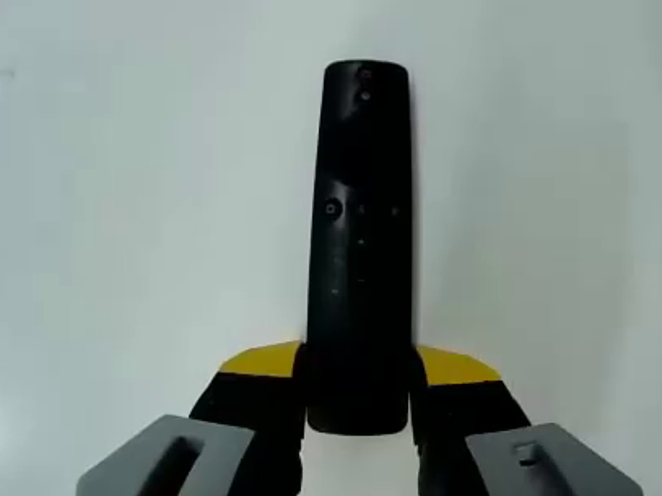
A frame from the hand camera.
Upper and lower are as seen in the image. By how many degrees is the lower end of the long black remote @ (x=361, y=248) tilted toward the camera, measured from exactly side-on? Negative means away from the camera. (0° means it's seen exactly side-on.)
6

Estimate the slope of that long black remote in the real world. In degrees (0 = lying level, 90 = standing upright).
1°

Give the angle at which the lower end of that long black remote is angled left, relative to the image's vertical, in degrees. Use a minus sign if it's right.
1

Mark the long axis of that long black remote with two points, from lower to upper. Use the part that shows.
(x=357, y=434) and (x=364, y=60)

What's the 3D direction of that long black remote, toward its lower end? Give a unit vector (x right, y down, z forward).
(-0.04, 1.00, -0.07)

